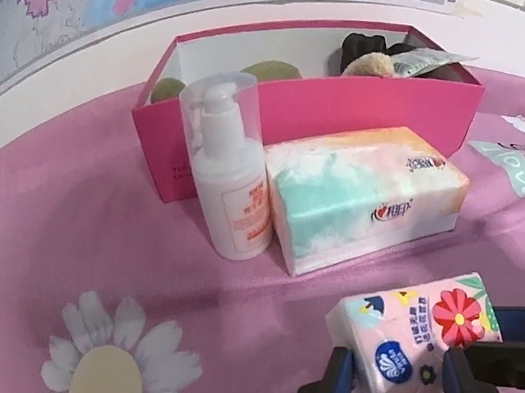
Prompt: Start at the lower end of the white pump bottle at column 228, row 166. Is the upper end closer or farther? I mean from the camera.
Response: closer

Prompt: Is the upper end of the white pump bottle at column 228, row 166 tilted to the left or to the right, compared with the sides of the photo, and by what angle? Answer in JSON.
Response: {"direction": "left", "degrees": 8}

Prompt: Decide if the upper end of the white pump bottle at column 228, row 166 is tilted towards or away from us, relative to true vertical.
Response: away

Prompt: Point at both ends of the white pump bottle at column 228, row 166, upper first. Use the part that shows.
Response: column 219, row 73 and column 246, row 260

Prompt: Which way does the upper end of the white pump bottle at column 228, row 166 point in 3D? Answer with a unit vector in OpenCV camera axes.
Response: (-0.13, -0.87, -0.47)

